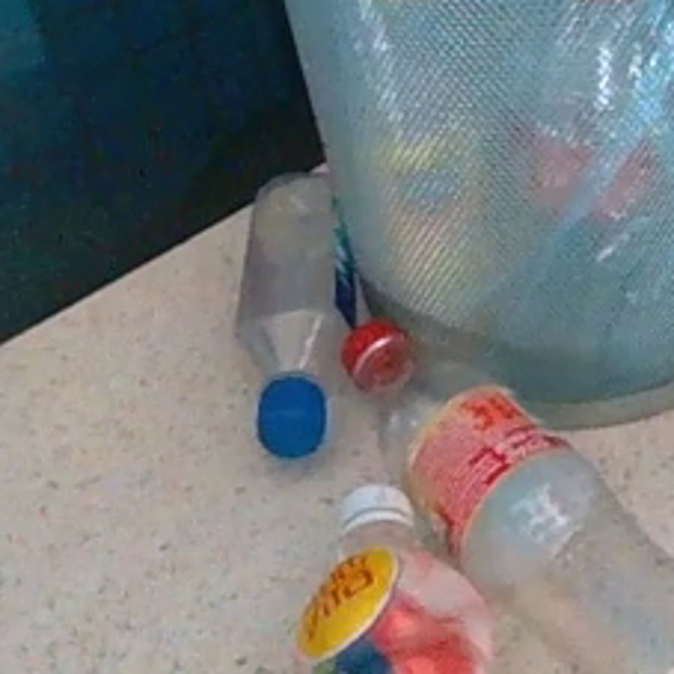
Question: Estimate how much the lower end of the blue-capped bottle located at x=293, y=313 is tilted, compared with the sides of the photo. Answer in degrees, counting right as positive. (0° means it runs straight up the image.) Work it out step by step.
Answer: Ends: lower x=297, y=456; upper x=289, y=176
Result: 2

